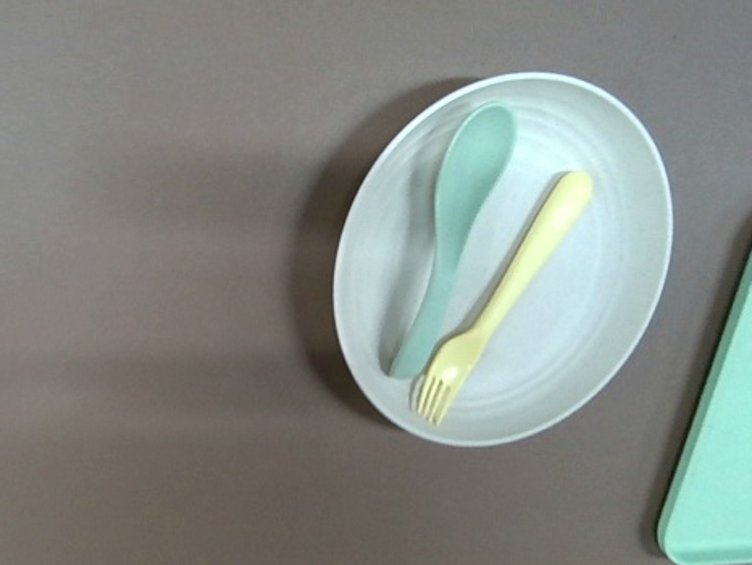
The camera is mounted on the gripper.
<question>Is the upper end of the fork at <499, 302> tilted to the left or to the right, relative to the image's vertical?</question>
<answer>right</answer>
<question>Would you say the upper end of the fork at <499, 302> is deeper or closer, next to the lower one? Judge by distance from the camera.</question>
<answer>deeper</answer>
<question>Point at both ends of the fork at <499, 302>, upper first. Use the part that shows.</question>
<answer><589, 174> and <419, 415></answer>
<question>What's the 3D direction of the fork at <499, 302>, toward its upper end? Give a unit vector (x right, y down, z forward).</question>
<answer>(0.55, -0.83, 0.07)</answer>
